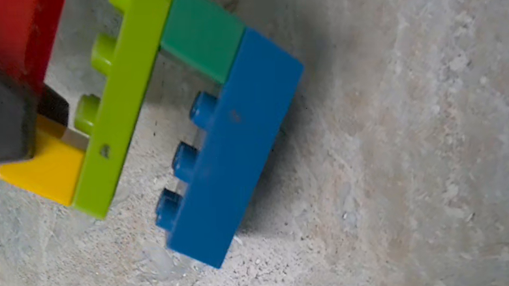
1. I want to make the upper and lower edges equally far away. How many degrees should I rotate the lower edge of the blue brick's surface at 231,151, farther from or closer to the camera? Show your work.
Normal (right, down, forward): x=0.20, y=0.05, z=-0.98
Result: turn it 4° closer to the camera
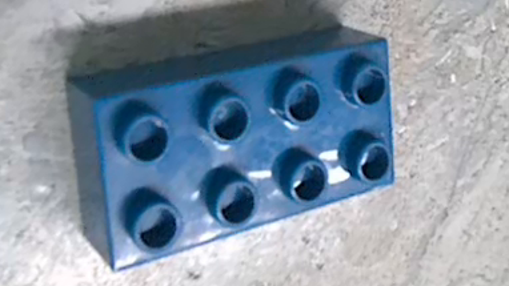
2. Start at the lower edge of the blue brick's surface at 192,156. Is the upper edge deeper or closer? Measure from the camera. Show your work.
Normal (right, down, forward): x=0.41, y=0.21, z=-0.89
Result: closer
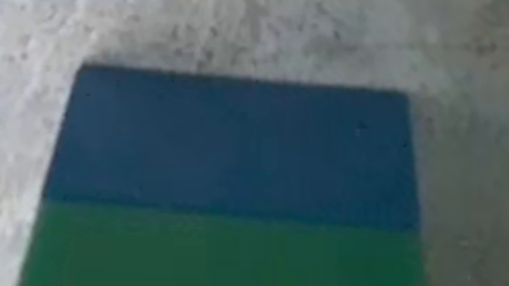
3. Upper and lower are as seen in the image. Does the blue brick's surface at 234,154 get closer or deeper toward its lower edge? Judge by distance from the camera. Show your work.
Normal (right, down, forward): x=0.07, y=-0.80, z=-0.60
Result: closer
